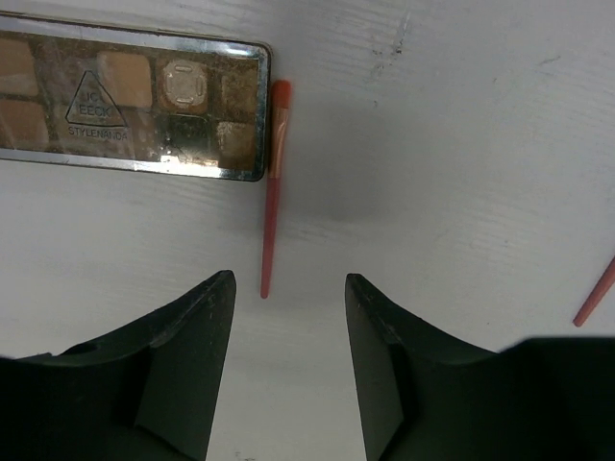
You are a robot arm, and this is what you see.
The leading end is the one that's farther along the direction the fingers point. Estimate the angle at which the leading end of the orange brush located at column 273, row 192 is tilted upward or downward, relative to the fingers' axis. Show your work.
Ends: upper column 283, row 80; lower column 263, row 298
Axis, lower to upper (right, down, forward): [0.13, -0.86, -0.49]
Fingers: [0.00, -0.76, 0.65]
Result: 70° up
